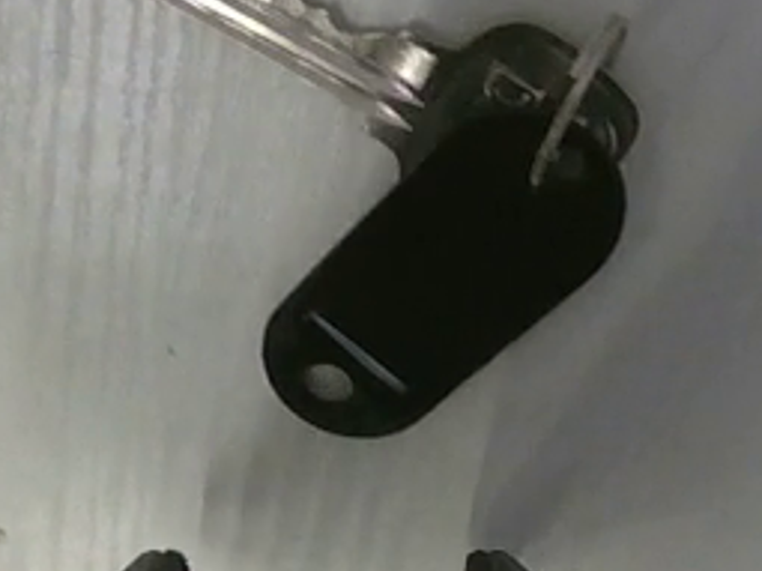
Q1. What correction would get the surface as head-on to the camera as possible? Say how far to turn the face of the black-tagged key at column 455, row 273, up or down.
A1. turn it 26 degrees up

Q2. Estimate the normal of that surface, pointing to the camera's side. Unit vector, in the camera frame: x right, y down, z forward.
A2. (-0.16, 0.45, -0.88)

